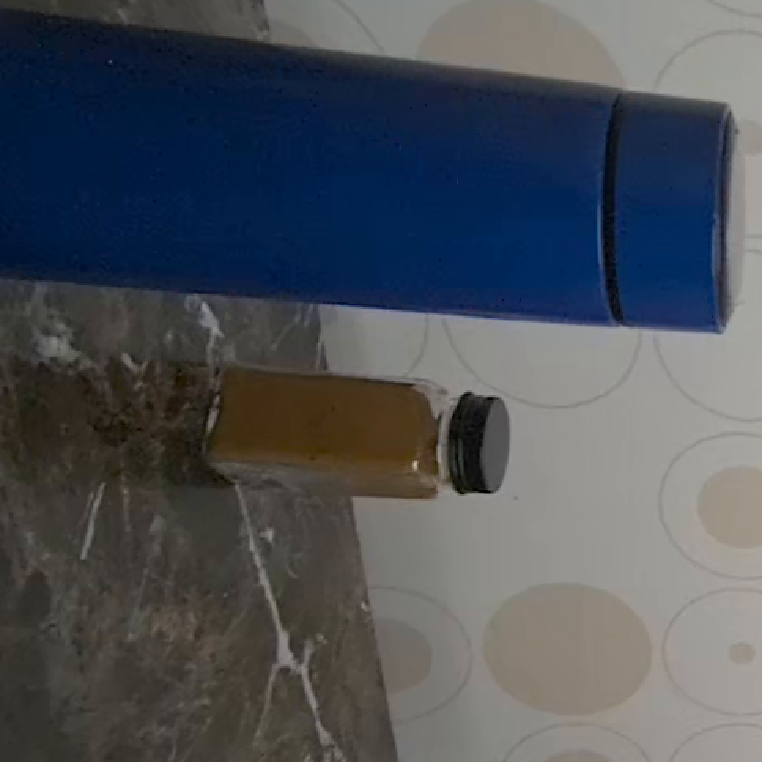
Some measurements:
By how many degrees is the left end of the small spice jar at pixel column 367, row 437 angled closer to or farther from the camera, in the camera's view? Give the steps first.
Ends: left column 206, row 421; right column 509, row 450
Axis, right to left (right, down, forward): x=-0.95, y=-0.09, z=0.30
Result: Farther from the camera by 18 degrees.

